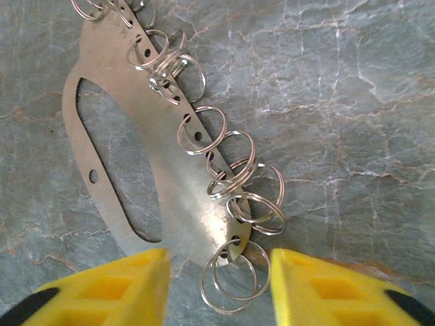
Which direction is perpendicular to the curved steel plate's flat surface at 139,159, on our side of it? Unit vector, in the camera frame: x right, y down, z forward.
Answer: (-0.49, 0.02, -0.87)
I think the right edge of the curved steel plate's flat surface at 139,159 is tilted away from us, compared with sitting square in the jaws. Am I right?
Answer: no
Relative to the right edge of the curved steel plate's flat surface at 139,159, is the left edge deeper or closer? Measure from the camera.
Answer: deeper
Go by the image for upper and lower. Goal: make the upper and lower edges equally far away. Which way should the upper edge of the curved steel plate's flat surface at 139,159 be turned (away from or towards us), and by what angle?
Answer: turn it away from us by 1 degree
